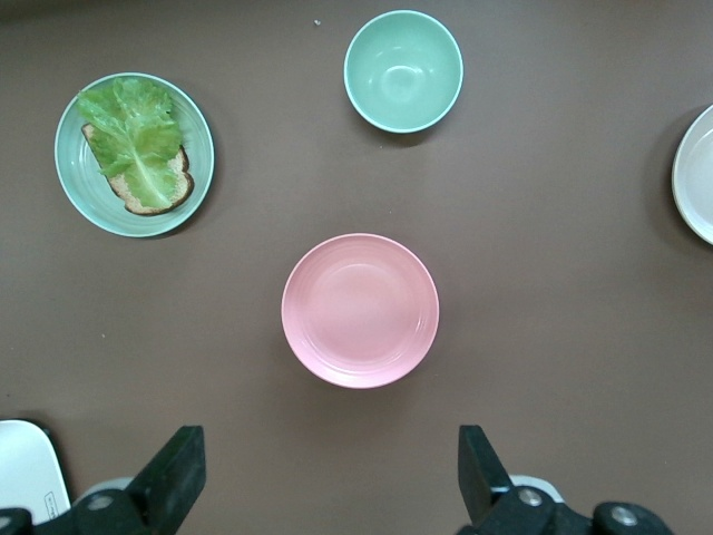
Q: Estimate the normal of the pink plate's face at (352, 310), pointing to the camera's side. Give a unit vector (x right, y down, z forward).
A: [-0.04, 0.08, -1.00]
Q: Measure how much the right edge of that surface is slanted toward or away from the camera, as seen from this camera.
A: toward the camera by 3 deg
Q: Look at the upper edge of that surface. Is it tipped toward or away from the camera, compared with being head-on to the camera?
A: toward the camera
